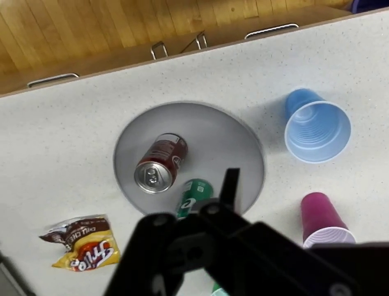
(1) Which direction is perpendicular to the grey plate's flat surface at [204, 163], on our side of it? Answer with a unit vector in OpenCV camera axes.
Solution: [-0.15, 0.46, -0.88]
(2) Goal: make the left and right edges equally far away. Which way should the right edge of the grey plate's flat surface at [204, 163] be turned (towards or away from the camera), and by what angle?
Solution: Turn it 8° away from the camera
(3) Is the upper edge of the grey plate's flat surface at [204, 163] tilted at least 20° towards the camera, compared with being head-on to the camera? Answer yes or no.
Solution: Yes
